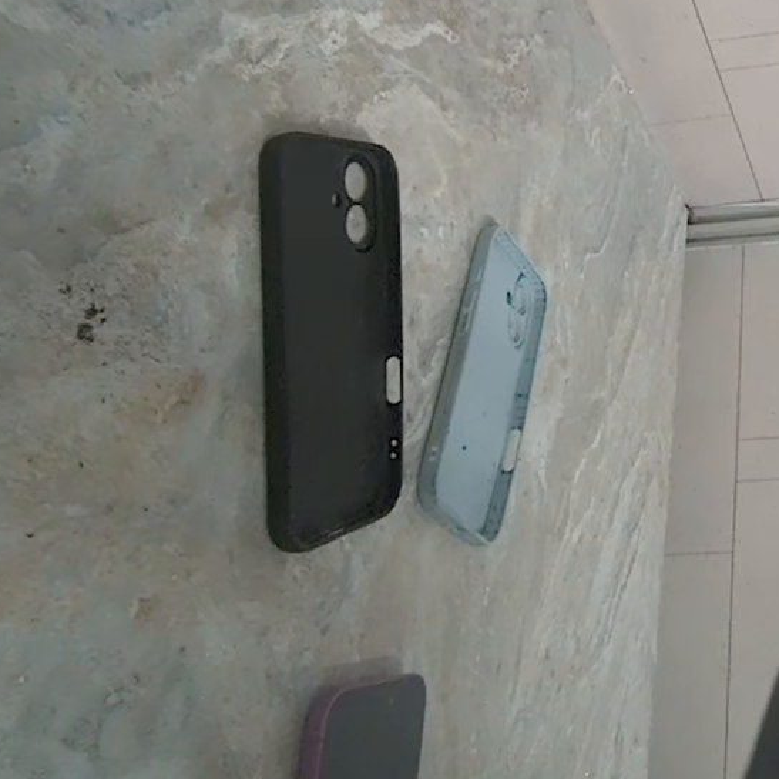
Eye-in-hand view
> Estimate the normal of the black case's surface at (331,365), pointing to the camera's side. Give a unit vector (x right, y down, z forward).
[0.87, -0.04, -0.49]
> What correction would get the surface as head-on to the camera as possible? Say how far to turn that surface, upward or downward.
Turn it down by 4°.
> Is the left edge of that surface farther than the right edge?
No.
